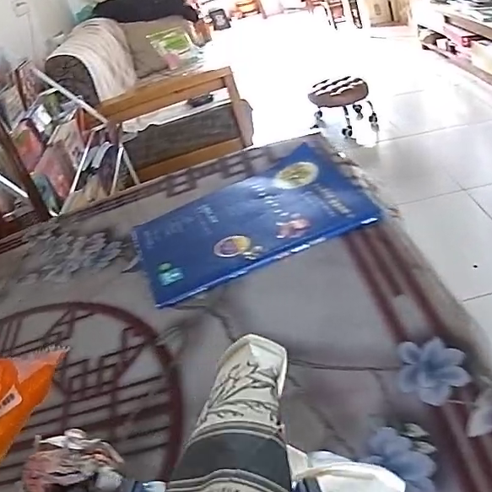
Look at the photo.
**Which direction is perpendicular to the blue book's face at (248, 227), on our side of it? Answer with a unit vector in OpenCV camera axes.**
x=-0.26, y=-0.79, z=-0.56

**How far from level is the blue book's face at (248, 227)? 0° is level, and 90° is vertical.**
1 degree.

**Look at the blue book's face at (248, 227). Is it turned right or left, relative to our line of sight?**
Left.

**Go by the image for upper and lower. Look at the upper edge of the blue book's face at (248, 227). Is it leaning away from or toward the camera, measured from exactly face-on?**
Away.

